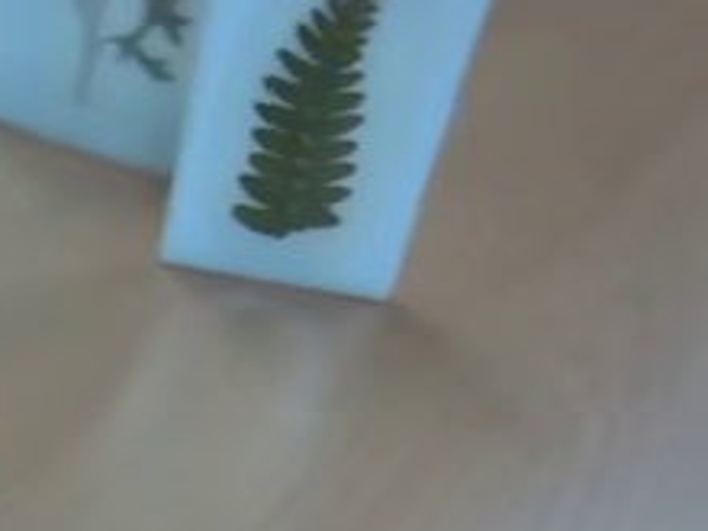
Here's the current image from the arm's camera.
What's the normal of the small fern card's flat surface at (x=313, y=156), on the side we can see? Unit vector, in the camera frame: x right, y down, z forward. x=0.07, y=0.48, z=-0.87
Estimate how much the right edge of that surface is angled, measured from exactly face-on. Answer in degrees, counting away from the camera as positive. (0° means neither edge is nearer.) 3
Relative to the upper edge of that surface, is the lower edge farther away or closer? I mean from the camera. Farther away.
